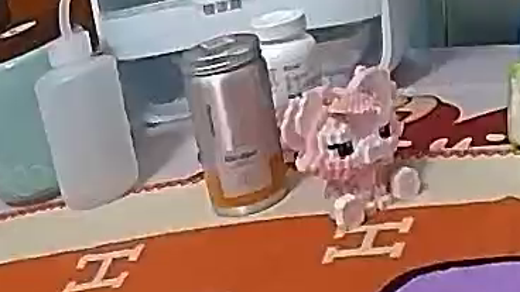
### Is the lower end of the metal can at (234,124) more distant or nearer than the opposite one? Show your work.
Ends: lower (254,211); upper (216,38)
Axis, upper to lower (right, down, forward): x=0.23, y=0.93, z=0.30
Result: more distant

